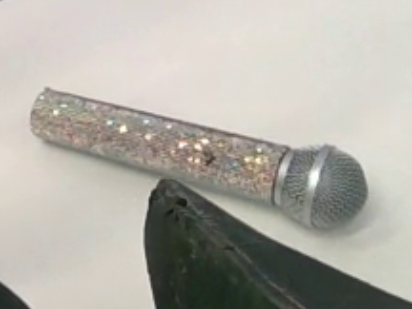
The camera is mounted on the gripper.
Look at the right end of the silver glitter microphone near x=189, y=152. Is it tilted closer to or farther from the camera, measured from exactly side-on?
Closer.
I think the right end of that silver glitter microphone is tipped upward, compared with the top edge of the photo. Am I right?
No.
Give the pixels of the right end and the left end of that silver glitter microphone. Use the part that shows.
x=365, y=201 and x=32, y=109
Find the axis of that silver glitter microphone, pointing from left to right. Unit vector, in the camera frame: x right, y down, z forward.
(0.90, 0.25, -0.35)
